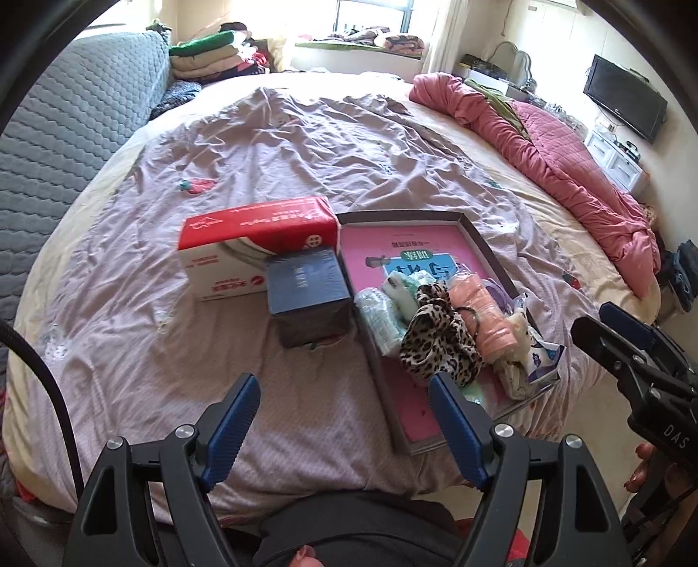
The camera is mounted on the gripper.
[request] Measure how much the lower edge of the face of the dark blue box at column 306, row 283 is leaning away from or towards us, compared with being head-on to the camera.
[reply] 39° towards us
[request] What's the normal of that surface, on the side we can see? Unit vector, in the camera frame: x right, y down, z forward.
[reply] x=0.04, y=-0.63, z=-0.78
